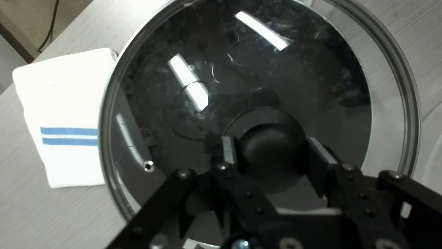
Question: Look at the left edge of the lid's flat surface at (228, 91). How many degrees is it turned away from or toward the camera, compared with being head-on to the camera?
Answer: 1° toward

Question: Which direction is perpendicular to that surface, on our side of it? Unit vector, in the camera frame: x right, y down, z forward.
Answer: x=-0.01, y=0.11, z=-0.99

